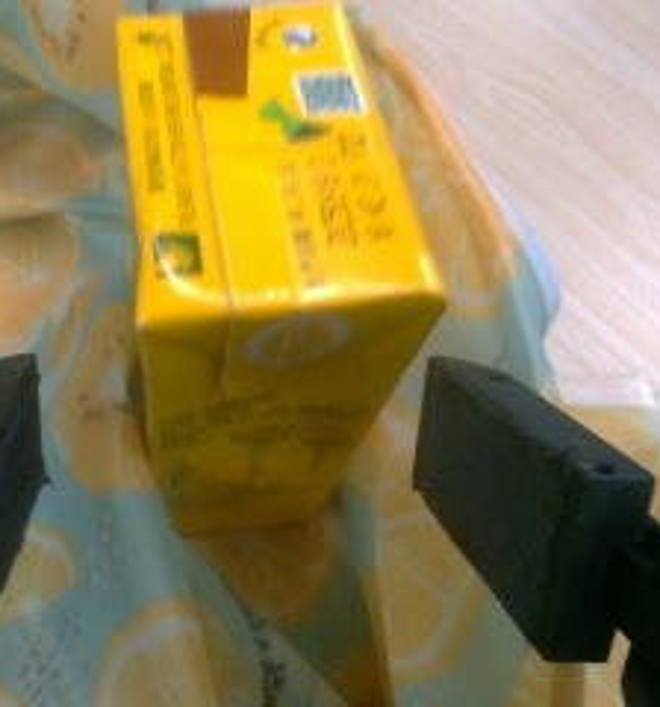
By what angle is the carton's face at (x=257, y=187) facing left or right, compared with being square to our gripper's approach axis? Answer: 3° left
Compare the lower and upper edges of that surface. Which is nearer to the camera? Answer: The lower edge
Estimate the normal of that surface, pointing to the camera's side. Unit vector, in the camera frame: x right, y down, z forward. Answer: x=0.19, y=-0.45, z=-0.87
